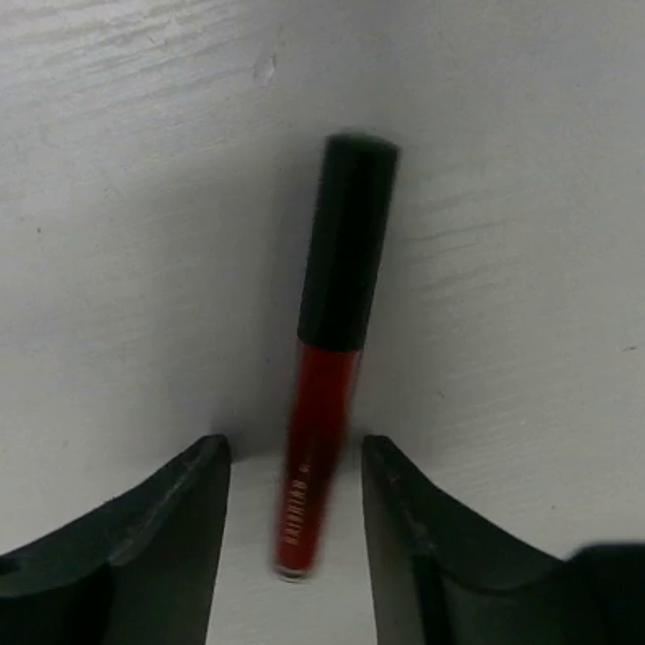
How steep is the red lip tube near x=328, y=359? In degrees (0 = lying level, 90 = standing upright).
6 degrees
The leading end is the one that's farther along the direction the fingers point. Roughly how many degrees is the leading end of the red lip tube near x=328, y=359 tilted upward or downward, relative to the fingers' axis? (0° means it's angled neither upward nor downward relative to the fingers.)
up by 64 degrees
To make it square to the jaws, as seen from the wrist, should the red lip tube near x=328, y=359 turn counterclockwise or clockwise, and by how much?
turn it CCW by 8 degrees
